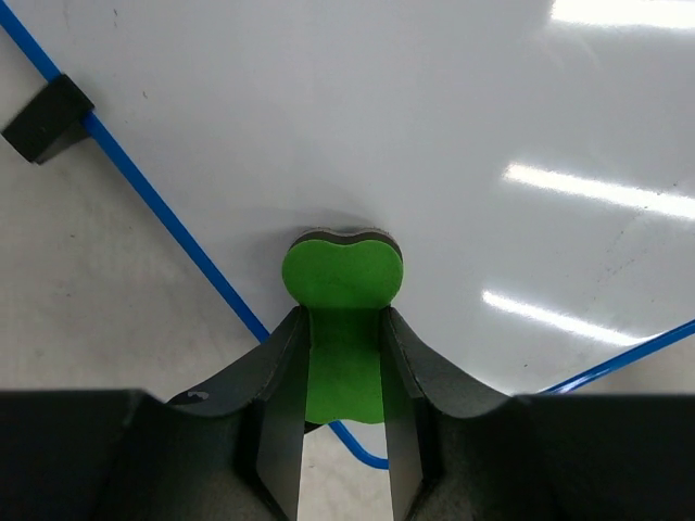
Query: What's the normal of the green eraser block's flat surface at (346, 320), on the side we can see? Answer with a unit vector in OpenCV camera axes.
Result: [-0.06, 0.32, -0.94]
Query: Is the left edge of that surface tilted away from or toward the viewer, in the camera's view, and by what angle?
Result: 4° away from the viewer
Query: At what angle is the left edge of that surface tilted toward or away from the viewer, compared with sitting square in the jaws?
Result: 3° away from the viewer
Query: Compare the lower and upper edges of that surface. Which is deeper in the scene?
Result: The lower edge
